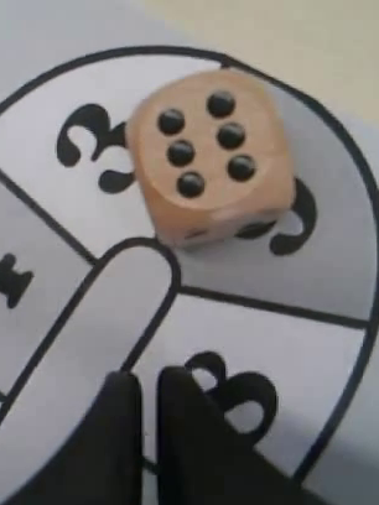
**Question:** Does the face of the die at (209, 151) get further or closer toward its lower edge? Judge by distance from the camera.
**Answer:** closer

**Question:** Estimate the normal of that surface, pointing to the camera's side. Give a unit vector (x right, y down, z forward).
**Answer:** (-0.03, -0.09, -1.00)

